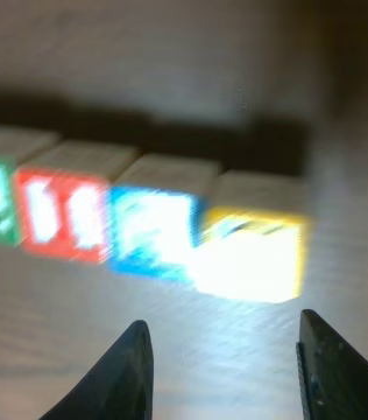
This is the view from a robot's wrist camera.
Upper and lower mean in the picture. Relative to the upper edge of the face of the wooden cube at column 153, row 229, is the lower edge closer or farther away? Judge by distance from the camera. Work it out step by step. Normal (right, down, forward): x=-0.24, y=0.41, z=-0.88
Result: Farther away.
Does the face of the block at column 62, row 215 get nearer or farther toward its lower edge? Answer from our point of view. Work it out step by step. Normal (right, down, forward): x=-0.24, y=0.42, z=-0.88
Result: Farther.
